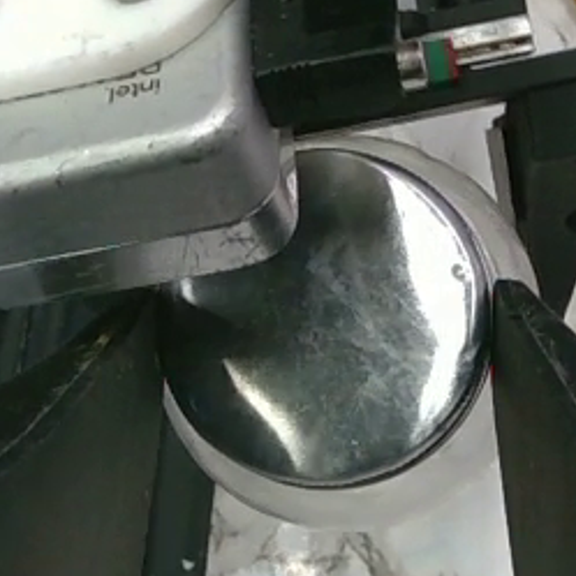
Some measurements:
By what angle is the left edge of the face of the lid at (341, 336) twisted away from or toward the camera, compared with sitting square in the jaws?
8 deg away.
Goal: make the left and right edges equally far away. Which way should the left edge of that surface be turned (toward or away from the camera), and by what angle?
Turn it 10 deg toward the camera.
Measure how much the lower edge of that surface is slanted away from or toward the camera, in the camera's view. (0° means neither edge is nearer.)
2 deg toward.
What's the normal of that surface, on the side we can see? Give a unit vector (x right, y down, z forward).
[-0.23, -0.09, -0.97]
